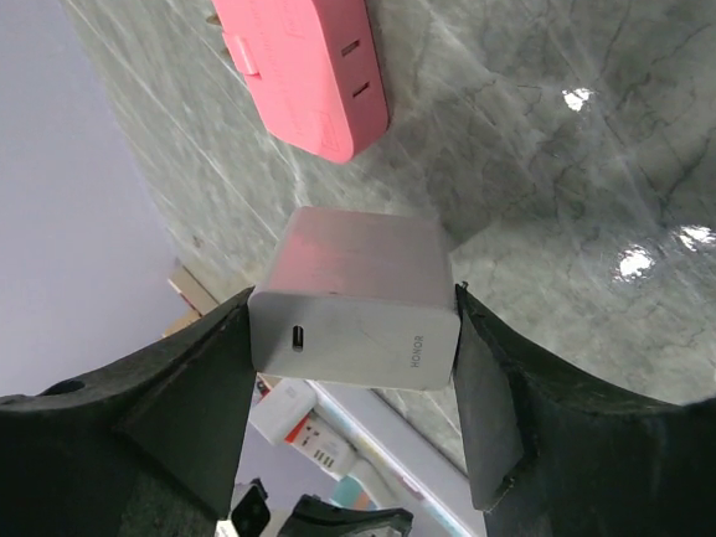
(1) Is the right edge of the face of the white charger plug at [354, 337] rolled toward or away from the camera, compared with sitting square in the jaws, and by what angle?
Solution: 4 degrees toward the camera
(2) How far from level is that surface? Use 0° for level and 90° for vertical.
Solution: 47 degrees
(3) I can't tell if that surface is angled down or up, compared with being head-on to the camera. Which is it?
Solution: Down
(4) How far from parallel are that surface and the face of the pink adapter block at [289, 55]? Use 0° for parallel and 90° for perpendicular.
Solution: 47 degrees
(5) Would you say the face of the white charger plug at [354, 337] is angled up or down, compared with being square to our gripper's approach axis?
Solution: Up
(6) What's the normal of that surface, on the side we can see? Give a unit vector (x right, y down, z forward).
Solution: (-0.10, 0.47, -0.88)
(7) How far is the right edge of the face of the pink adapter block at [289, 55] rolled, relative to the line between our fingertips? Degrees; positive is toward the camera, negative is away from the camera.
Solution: 40
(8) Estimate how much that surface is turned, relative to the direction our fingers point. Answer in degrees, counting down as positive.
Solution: 7
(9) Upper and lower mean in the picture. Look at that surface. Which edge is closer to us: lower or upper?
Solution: The upper edge
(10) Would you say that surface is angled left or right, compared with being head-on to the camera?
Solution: Left
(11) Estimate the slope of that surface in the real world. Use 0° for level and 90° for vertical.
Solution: 2 degrees
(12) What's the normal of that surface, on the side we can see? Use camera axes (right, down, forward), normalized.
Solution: (-0.66, 0.67, -0.34)
